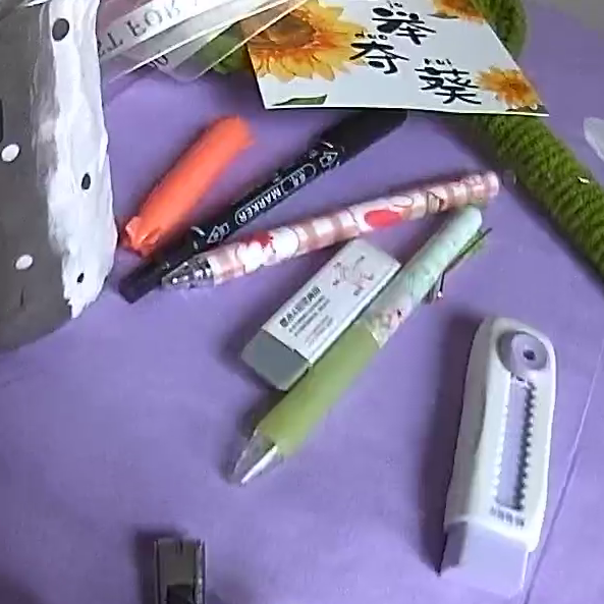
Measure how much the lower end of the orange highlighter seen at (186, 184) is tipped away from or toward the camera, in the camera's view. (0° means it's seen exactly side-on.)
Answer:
40 degrees toward
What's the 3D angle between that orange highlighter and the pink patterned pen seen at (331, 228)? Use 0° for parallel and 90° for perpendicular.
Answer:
35 degrees
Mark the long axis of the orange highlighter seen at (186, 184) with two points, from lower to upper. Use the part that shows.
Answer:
(130, 252) and (244, 118)
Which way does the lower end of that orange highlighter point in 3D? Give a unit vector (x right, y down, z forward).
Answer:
(-0.41, 0.70, -0.58)
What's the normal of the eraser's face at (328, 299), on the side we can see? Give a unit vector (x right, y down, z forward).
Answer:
(0.20, -0.62, -0.76)
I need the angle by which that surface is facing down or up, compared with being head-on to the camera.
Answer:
40 degrees up
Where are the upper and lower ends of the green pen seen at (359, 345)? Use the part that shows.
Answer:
(482, 206) and (232, 483)
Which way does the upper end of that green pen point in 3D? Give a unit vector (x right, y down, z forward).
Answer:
(0.59, -0.57, 0.57)
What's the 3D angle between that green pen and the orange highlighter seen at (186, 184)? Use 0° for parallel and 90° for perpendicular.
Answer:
13 degrees
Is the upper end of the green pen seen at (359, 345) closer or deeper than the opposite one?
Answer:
deeper
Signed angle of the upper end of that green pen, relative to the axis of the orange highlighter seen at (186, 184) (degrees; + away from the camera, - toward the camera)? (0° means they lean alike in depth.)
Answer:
1
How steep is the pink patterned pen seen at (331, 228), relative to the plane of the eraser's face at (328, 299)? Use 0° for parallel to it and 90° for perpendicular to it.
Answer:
2 degrees
